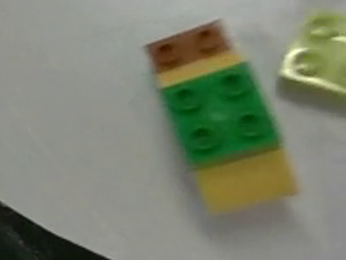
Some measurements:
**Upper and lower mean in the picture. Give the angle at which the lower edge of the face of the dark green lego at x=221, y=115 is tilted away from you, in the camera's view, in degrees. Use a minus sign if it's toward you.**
-10

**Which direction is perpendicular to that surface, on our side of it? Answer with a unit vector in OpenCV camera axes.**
(-0.09, -0.16, -0.98)

